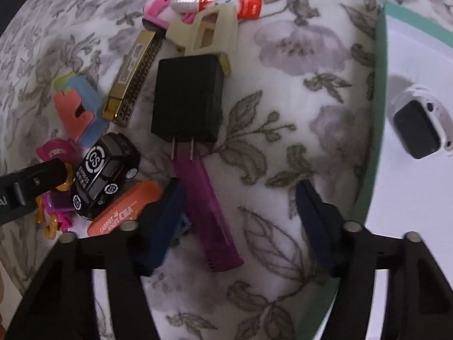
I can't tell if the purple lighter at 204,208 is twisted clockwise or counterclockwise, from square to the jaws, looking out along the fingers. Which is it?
Counterclockwise.
